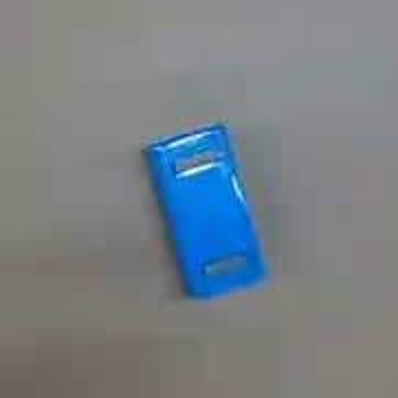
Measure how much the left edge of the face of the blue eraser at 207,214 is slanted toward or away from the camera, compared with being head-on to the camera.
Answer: Toward the camera by 5 degrees.
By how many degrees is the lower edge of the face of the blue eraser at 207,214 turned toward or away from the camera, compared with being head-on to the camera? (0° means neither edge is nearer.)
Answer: Away from the camera by 2 degrees.
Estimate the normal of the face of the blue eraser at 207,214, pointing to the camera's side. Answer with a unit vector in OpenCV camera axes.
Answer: [0.08, 0.02, -1.00]
